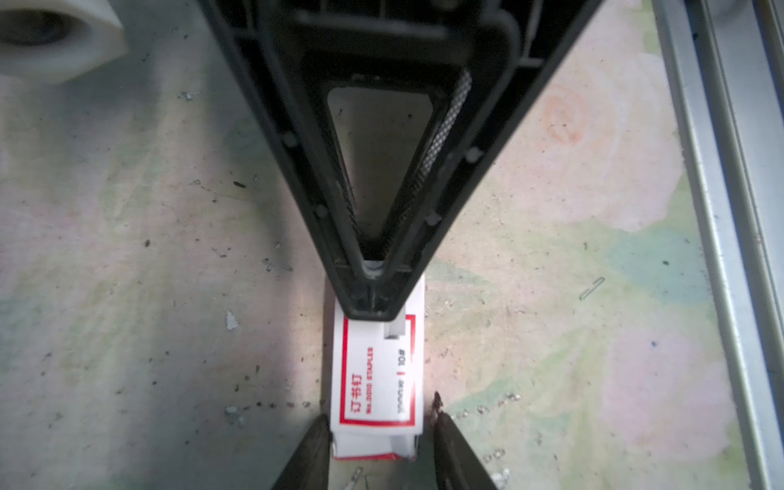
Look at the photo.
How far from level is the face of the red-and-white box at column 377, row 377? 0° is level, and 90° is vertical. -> 5°
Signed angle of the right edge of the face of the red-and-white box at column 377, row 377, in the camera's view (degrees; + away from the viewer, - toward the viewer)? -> -3
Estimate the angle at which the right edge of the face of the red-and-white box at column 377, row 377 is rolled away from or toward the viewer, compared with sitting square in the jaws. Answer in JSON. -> {"direction": "toward", "degrees": 2}
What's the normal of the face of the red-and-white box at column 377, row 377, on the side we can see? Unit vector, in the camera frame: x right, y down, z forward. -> x=0.01, y=-0.29, z=-0.96
